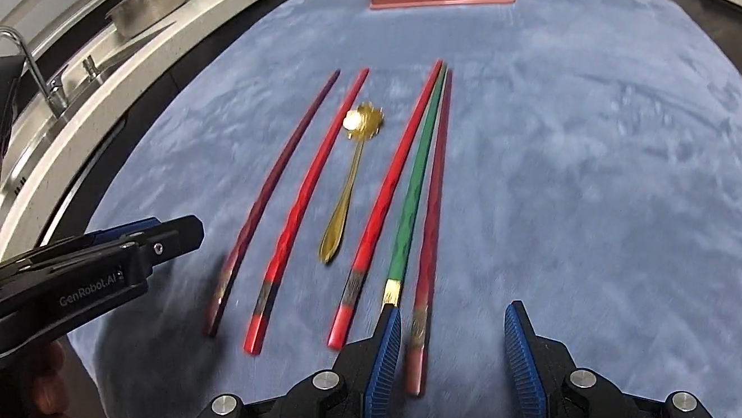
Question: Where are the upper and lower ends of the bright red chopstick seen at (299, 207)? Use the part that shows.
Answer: (366, 67) and (251, 353)

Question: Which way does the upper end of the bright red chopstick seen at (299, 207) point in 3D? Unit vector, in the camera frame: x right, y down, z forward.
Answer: (0.23, -0.80, 0.56)

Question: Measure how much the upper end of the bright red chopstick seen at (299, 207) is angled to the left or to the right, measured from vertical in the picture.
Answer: to the right by 22 degrees

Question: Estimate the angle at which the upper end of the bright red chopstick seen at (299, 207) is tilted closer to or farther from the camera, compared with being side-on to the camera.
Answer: farther from the camera by 37 degrees

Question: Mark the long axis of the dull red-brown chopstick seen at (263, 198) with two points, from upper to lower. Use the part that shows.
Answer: (339, 70) and (207, 335)

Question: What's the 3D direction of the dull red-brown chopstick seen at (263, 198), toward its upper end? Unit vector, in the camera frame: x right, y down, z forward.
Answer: (0.26, -0.80, 0.54)

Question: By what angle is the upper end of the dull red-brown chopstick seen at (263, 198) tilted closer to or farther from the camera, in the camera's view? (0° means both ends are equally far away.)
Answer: farther from the camera by 33 degrees

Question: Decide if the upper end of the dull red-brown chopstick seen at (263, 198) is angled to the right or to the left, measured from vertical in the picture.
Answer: to the right

